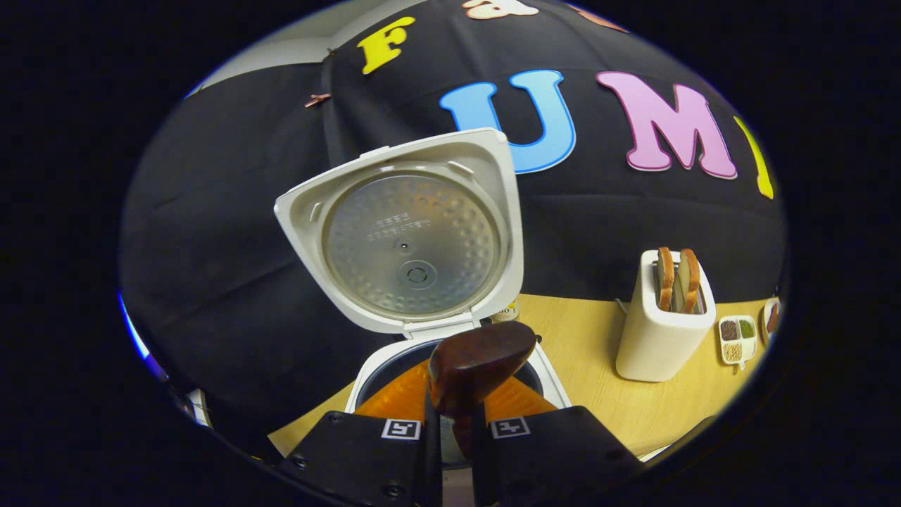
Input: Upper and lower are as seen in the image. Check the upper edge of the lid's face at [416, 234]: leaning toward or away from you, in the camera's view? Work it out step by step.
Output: Normal (right, down, forward): [0.07, 0.52, -0.85]
Result: Toward
